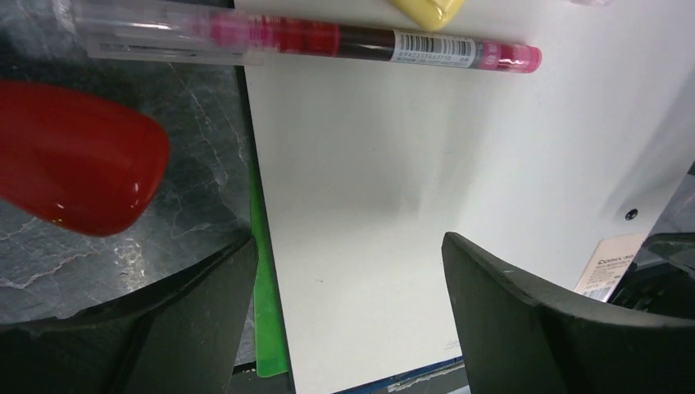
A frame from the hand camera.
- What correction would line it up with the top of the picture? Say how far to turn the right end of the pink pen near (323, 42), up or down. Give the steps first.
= Ends: right (541, 57); left (76, 27)
Result: turn it up by 4 degrees
